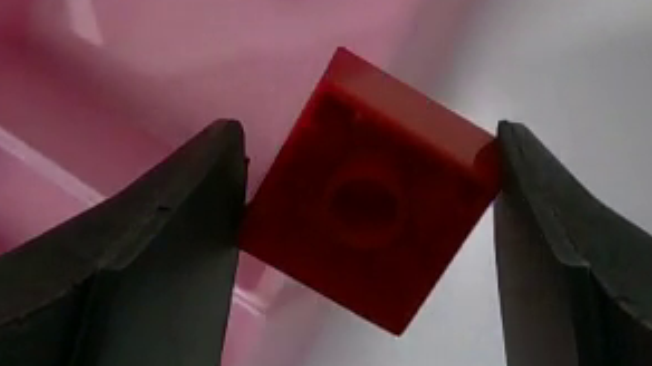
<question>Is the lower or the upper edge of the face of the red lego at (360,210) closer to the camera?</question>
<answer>The upper edge</answer>
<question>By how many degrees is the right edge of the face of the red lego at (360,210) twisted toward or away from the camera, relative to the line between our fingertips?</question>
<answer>Toward the camera by 6 degrees</answer>
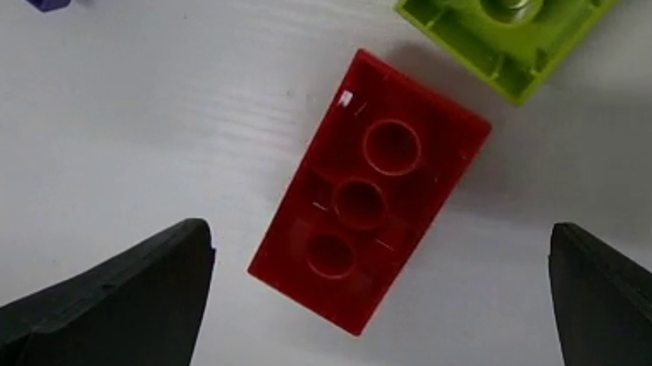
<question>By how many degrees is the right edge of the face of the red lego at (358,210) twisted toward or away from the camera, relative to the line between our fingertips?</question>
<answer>Toward the camera by 9 degrees</answer>
